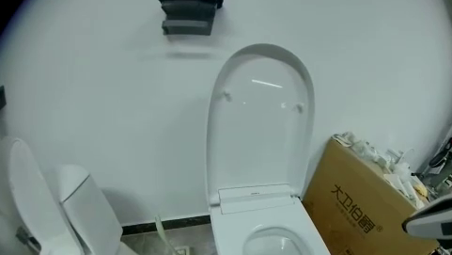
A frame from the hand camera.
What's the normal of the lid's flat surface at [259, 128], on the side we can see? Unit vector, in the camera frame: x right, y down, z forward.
[0.10, 0.10, -0.99]

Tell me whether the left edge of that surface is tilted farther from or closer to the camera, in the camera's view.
closer to the camera

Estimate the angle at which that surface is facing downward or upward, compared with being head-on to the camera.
downward by 7 deg

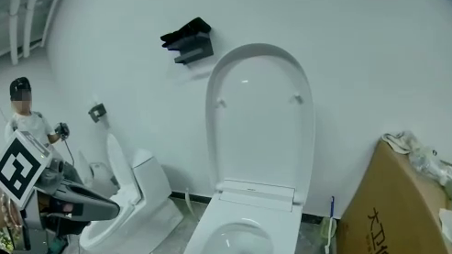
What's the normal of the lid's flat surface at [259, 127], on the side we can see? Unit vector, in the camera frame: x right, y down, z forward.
[-0.40, 0.13, -0.91]

